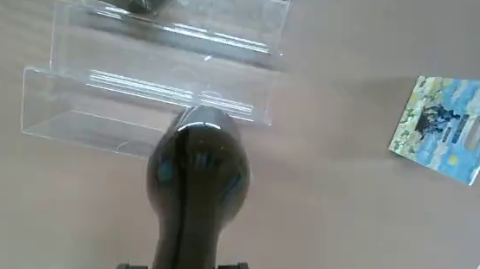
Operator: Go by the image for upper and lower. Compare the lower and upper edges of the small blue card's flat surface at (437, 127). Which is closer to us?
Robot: Lower.
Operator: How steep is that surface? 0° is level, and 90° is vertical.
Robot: 83°.
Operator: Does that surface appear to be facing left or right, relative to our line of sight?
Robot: Left.
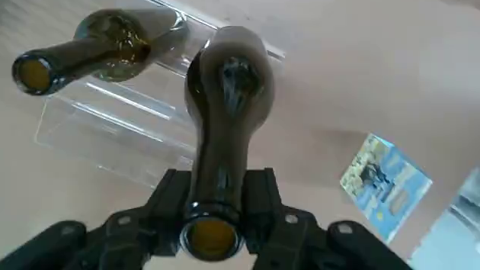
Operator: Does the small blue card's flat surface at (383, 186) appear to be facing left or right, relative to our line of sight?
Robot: Left.
